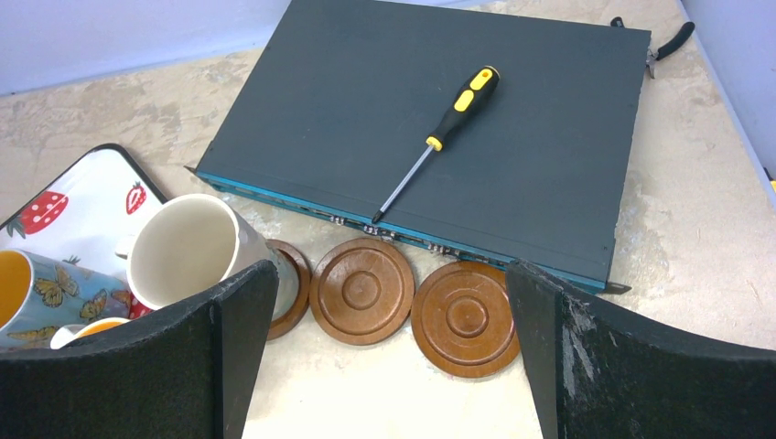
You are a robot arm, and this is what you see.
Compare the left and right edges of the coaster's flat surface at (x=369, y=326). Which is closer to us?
The right edge

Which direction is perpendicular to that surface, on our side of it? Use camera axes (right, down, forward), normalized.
[-0.21, -0.38, -0.90]

